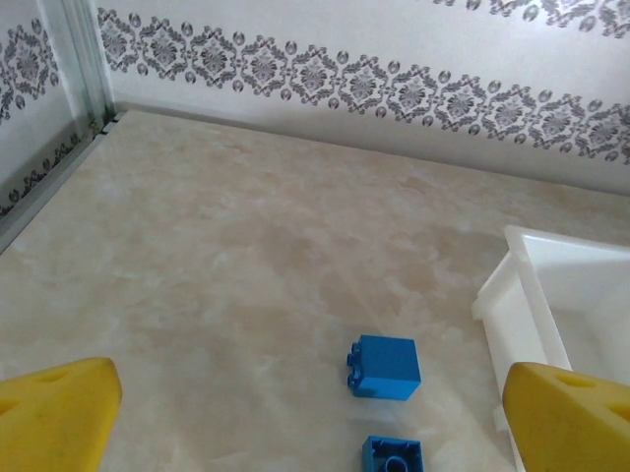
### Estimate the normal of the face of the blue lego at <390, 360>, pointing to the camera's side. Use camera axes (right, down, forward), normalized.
[0.13, -0.68, -0.73]

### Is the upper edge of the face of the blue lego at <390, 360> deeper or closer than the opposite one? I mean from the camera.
deeper

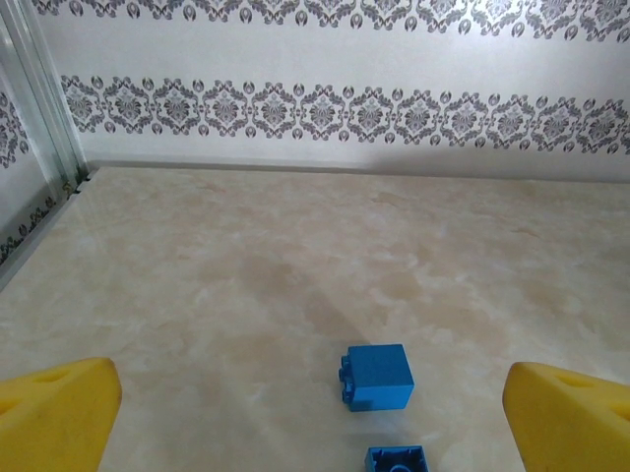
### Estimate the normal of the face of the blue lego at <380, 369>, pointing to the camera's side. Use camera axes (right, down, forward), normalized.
[0.04, -0.76, -0.65]

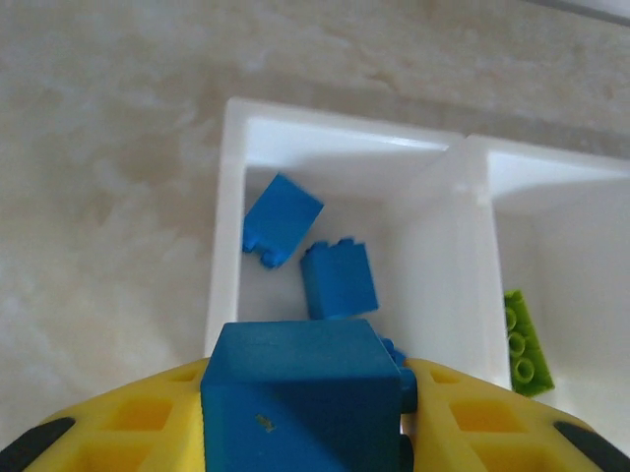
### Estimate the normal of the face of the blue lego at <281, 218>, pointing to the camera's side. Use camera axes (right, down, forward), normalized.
[0.29, -0.24, -0.93]

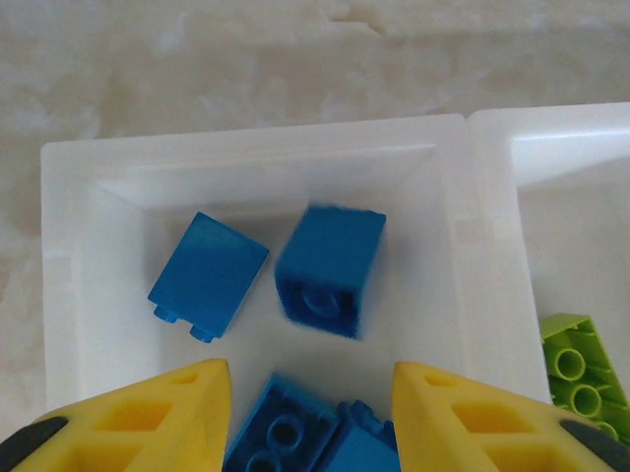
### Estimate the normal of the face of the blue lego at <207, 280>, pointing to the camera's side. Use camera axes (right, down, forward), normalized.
[0.10, -0.13, -0.99]

